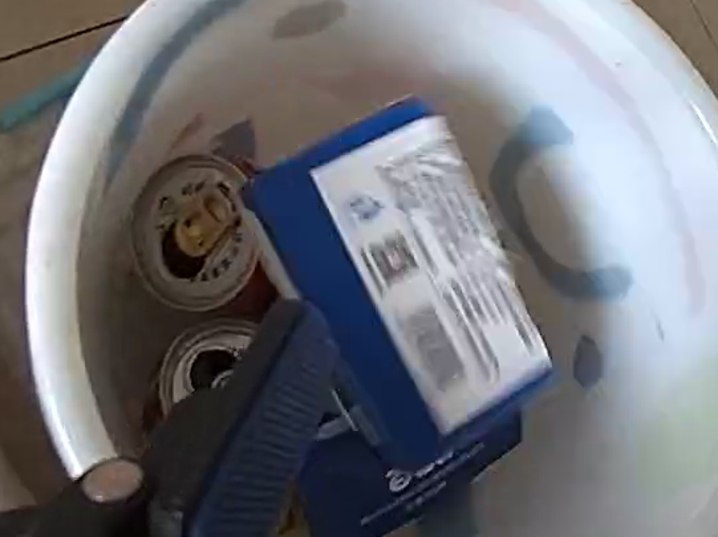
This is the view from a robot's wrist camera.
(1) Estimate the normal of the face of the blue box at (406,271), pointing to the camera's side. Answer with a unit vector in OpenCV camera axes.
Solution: [0.31, -0.08, -0.95]
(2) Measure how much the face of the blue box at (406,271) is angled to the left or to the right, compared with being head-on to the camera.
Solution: 22° to the right.
